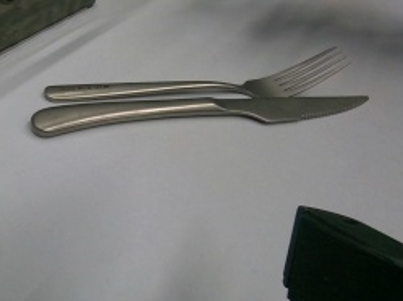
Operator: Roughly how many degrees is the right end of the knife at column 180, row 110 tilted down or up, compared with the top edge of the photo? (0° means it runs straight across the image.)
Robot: Up by 2 degrees.
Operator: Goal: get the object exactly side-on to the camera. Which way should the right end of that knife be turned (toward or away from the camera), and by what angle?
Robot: Turn it toward the camera by 33 degrees.
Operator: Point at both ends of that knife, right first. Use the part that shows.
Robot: column 367, row 103 and column 32, row 116
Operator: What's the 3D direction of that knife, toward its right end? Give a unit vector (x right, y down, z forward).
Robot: (0.86, -0.04, 0.51)
